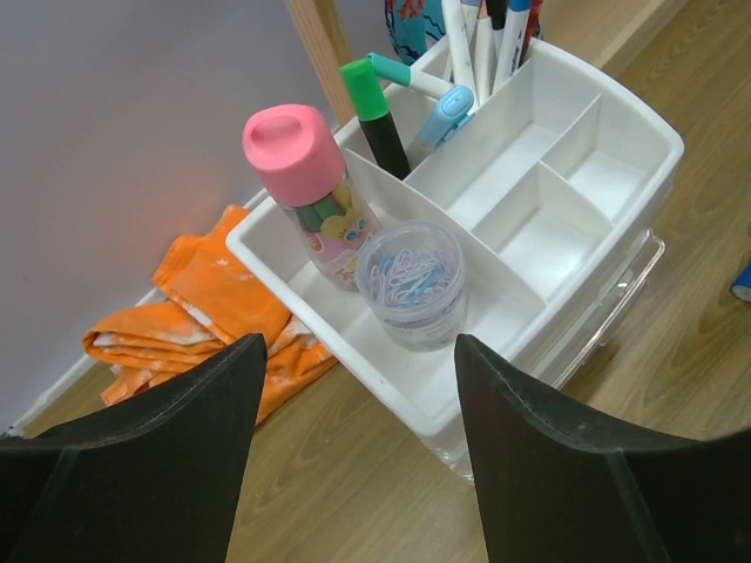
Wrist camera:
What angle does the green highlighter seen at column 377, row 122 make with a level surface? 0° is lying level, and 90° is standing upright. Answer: 62 degrees.
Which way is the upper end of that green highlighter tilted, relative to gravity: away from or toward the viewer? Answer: Away.
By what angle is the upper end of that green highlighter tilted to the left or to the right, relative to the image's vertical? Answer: 21 degrees left.
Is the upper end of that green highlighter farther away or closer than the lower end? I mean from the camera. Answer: Closer.
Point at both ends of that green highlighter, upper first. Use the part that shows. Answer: column 354, row 61 and column 400, row 180
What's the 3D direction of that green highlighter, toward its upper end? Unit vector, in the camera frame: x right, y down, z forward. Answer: x=-0.37, y=-0.78, z=-0.50
